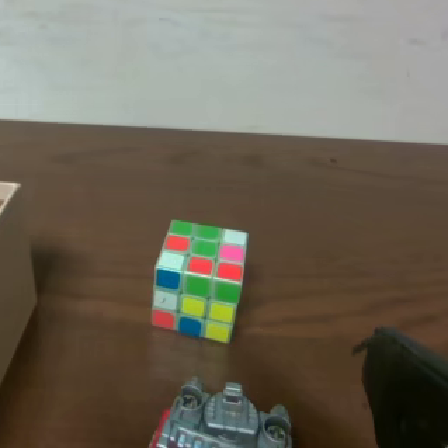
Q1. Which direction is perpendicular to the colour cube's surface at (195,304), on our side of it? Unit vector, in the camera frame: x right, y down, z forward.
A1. [-0.17, 0.57, -0.80]

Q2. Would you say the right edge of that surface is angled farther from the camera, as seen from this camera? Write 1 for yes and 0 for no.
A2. 0

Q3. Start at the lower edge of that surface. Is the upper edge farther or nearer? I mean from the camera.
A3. Nearer.

